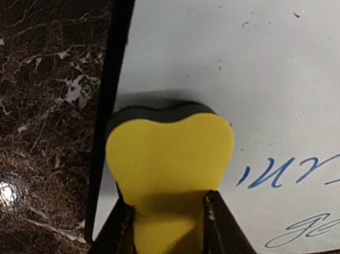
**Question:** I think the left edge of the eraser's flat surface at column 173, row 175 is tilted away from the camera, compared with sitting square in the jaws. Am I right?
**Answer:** no

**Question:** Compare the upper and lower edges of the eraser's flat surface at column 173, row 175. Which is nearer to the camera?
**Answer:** the upper edge

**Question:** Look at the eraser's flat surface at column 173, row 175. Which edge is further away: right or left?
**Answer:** the right edge

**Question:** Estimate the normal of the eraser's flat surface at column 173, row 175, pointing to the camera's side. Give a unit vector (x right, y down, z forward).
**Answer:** [0.19, 0.25, -0.95]

